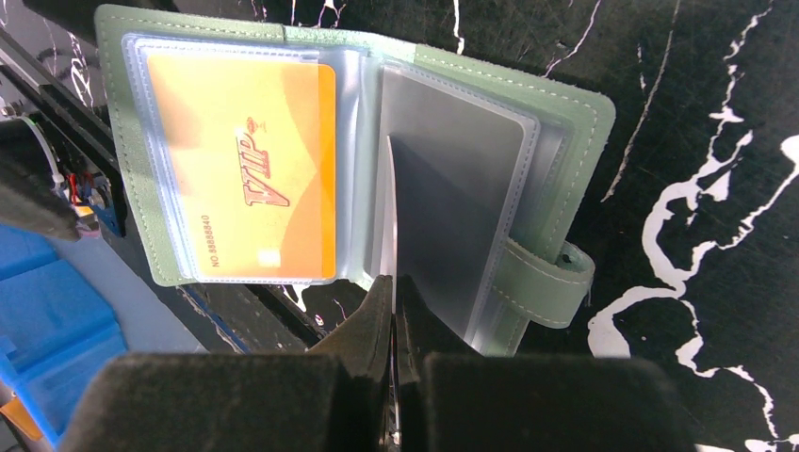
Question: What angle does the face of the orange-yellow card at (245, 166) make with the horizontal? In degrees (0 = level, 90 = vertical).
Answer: 39°

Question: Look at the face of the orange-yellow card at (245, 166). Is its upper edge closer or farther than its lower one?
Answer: closer

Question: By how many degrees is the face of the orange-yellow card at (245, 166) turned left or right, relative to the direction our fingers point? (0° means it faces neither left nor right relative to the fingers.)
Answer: right by 3°

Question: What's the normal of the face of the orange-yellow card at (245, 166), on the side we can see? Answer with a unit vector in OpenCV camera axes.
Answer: x=0.06, y=0.56, z=-0.83

